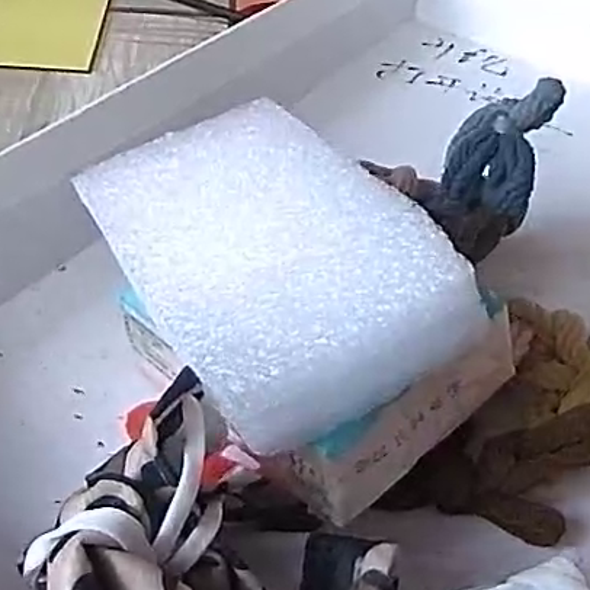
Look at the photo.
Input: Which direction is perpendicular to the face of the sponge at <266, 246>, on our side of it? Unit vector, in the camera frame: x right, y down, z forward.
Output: x=-0.05, y=-0.67, z=-0.74
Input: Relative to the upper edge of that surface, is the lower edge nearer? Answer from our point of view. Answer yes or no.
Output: yes
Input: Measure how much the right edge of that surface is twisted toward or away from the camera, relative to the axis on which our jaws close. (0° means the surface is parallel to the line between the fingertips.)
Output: 4° toward
